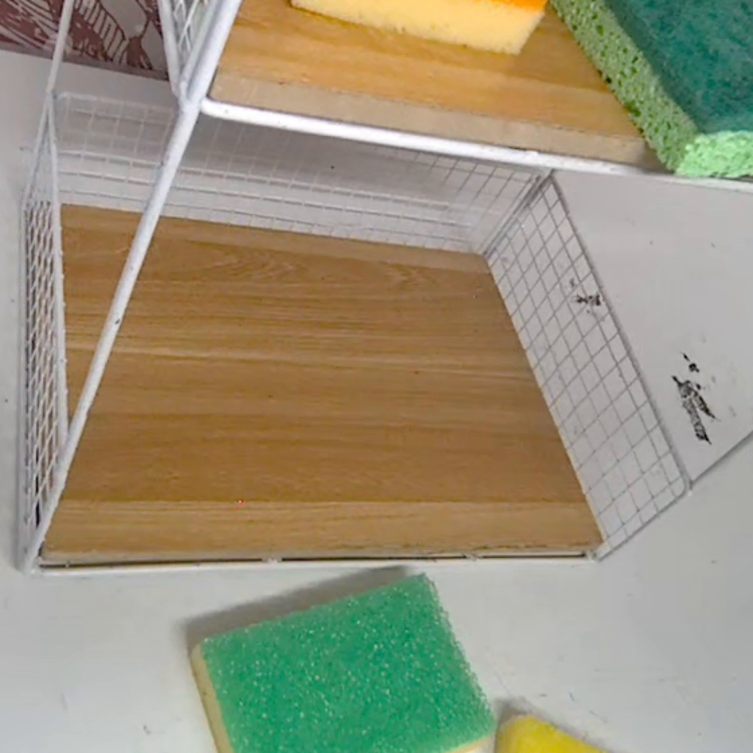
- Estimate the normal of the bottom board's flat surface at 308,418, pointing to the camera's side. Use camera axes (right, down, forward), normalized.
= (0.42, -0.58, -0.70)
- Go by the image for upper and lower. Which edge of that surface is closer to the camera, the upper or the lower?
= lower
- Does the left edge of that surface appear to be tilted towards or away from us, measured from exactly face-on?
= towards
